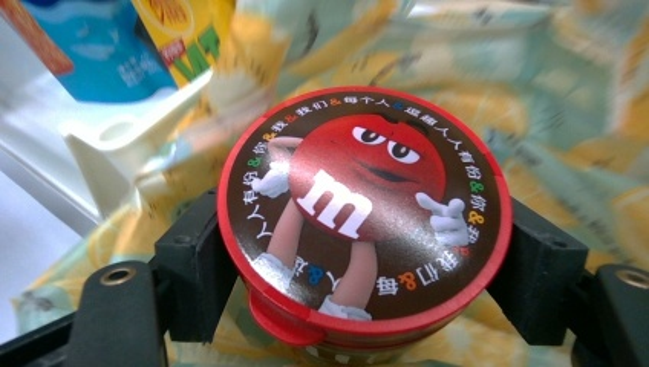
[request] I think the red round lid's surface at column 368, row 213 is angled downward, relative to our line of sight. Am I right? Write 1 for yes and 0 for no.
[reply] 0
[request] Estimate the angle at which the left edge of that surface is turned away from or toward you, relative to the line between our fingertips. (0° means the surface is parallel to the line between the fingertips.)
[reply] 0°.
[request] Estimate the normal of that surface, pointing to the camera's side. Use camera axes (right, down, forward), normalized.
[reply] [0.01, -0.54, -0.84]
